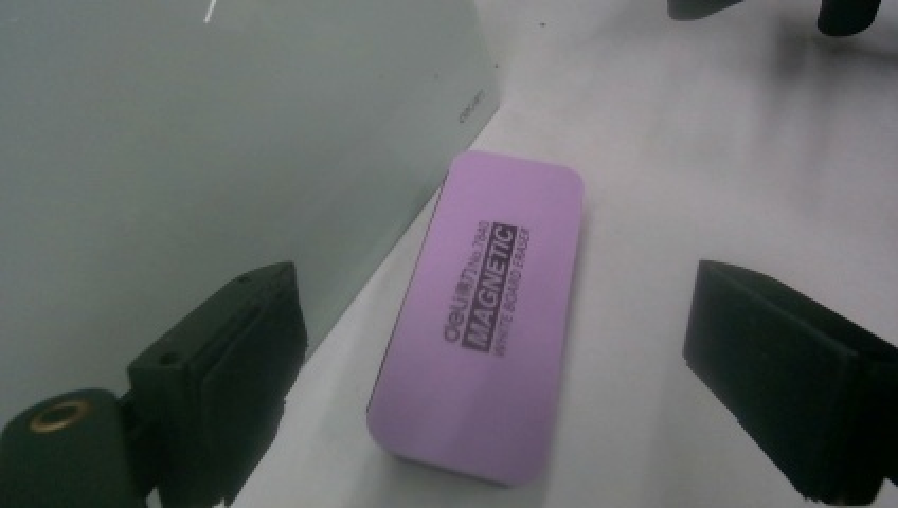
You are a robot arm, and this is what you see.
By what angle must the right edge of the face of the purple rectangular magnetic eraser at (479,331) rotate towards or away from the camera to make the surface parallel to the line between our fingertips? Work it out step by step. Normal (right, down, forward): (0.01, -0.50, -0.87)
Line between the fingertips: (1.00, 0.00, 0.00)
Result: turn it 1 degree towards the camera
